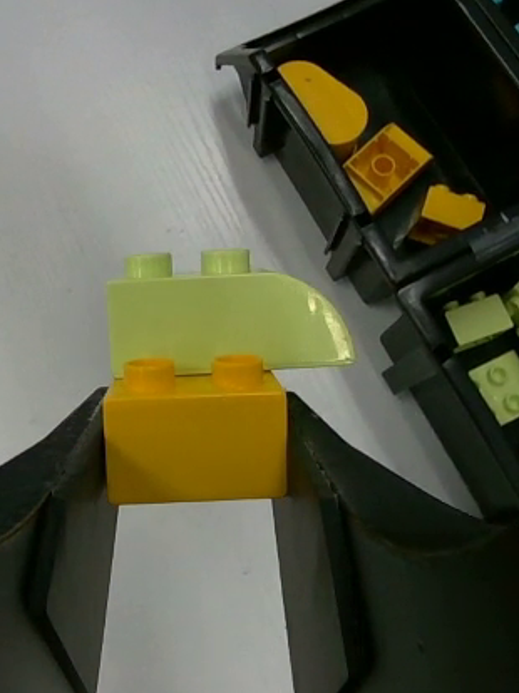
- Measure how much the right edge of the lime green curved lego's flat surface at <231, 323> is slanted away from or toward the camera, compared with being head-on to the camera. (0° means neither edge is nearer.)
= away from the camera by 4°
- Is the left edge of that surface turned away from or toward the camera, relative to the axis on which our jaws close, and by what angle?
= toward the camera by 2°
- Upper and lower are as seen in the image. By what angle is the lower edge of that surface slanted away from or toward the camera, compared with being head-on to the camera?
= away from the camera by 4°
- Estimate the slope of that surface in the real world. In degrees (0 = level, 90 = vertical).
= 19°
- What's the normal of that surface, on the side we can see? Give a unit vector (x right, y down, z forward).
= [0.11, 0.10, -0.99]
